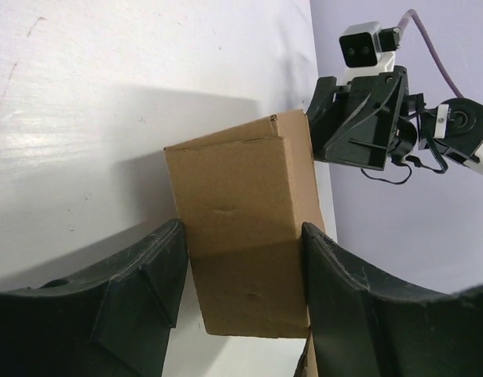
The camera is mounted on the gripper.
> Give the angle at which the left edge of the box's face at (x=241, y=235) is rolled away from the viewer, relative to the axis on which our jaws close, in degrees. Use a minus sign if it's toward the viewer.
14
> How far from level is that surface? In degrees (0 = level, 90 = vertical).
81°
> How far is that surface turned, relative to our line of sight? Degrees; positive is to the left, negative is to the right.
18
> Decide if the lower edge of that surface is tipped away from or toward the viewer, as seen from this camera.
Away
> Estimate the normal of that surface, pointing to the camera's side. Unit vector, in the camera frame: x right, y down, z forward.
(-0.29, 0.23, -0.93)
